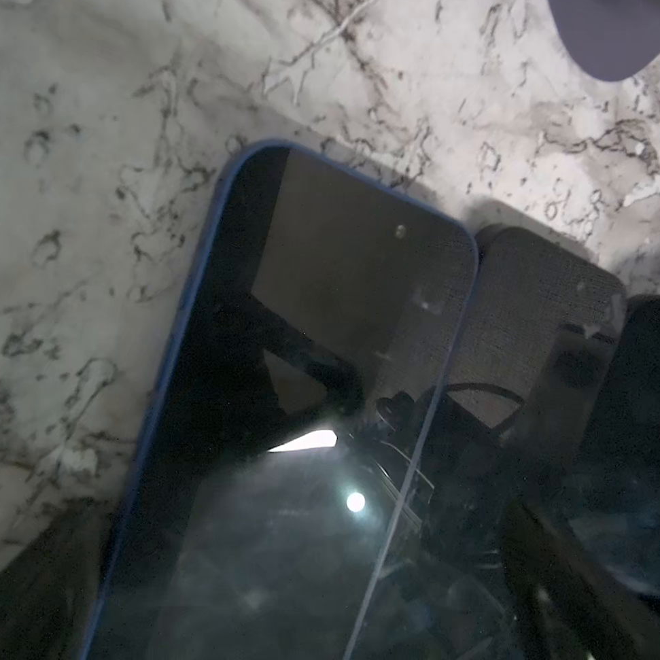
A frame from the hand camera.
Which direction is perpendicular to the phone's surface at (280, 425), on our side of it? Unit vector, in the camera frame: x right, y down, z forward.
x=0.50, y=0.32, z=-0.81
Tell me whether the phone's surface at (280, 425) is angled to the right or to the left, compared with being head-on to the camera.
right
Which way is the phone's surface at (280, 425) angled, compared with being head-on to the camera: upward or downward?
down
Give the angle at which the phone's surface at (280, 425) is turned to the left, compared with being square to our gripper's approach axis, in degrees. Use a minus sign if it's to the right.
-26
